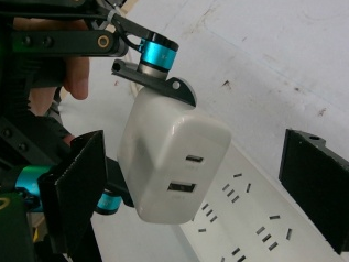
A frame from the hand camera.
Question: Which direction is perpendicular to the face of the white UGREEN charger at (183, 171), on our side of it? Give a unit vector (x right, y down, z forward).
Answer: (0.26, 0.36, -0.89)

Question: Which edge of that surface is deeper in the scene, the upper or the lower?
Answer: the lower edge

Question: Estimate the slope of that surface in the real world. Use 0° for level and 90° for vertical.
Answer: 67°

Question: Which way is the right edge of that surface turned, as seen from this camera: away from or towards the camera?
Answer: away from the camera

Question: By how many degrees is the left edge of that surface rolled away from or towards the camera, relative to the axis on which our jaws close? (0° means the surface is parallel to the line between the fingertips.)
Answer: towards the camera by 14°

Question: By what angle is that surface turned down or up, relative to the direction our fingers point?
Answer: down by 4°

